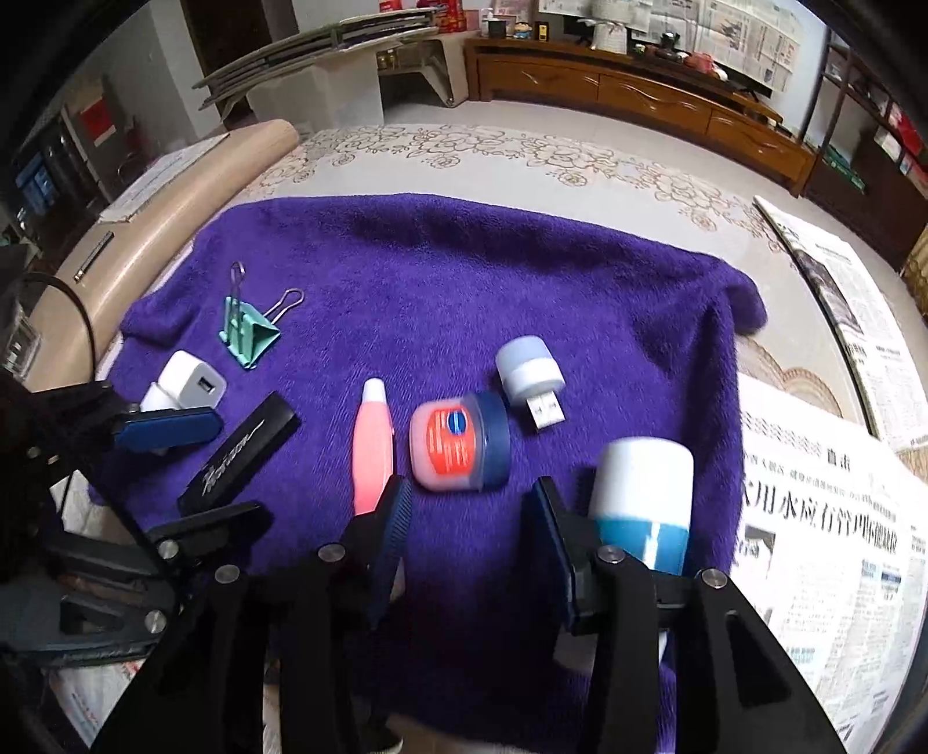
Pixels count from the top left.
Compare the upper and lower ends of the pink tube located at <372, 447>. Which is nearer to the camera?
The lower end.

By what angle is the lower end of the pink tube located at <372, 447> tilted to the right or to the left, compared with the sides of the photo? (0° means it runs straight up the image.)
To the left by 3 deg.

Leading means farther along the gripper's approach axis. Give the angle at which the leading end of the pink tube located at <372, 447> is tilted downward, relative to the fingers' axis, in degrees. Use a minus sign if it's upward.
-47

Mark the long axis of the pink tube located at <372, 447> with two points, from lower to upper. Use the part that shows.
<370, 516> and <376, 378>

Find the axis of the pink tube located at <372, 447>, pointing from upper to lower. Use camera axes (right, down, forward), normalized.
x=0.05, y=0.86, z=-0.51

